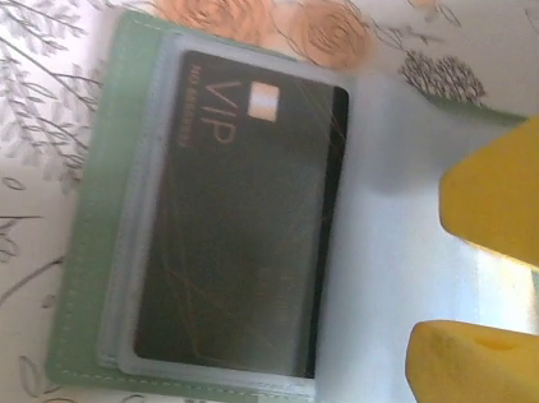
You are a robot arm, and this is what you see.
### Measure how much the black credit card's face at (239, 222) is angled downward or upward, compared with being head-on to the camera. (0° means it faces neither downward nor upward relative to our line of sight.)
Up by 6 deg

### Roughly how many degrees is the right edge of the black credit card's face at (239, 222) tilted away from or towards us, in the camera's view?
Away by 14 deg

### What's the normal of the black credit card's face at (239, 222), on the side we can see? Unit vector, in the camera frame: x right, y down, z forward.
[0.29, -0.14, -0.95]

